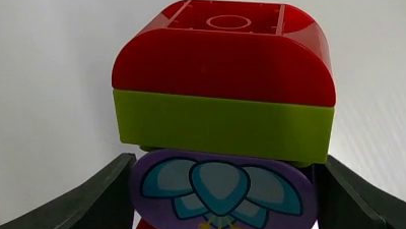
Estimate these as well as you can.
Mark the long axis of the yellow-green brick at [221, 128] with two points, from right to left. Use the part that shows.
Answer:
[331, 138] and [111, 117]
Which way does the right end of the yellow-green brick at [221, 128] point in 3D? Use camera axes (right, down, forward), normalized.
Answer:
x=0.98, y=0.09, z=-0.17
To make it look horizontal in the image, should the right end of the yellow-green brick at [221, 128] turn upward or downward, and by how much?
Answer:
Turn it 6° up
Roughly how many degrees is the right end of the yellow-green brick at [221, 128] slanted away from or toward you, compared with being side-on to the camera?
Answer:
8° toward
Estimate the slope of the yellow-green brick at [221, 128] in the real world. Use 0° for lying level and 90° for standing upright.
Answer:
3°
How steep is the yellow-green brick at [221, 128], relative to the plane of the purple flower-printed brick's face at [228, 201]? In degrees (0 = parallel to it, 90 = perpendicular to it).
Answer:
0°
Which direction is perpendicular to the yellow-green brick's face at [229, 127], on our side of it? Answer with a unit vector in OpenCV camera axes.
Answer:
x=-0.20, y=0.50, z=-0.85
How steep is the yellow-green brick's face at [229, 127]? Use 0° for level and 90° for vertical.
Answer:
34°
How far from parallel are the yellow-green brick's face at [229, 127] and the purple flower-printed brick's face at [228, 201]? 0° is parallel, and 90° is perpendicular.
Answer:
3°
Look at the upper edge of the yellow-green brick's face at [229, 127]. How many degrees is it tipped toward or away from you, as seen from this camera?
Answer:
32° toward
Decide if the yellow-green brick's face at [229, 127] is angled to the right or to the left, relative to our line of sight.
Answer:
Left
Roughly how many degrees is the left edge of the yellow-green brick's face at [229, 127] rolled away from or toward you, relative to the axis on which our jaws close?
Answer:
8° away
